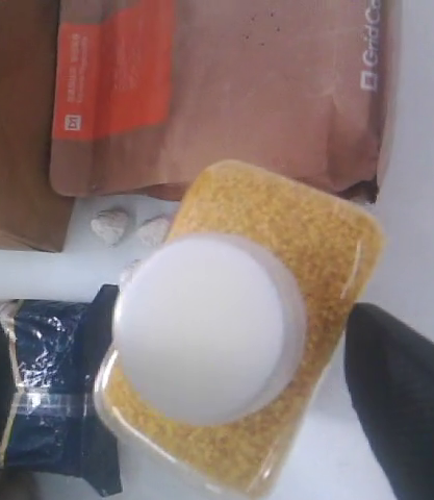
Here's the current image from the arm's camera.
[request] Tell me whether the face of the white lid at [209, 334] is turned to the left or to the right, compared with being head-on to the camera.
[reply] Left.
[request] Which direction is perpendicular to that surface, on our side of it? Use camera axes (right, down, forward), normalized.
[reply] [-0.20, -0.16, -0.97]
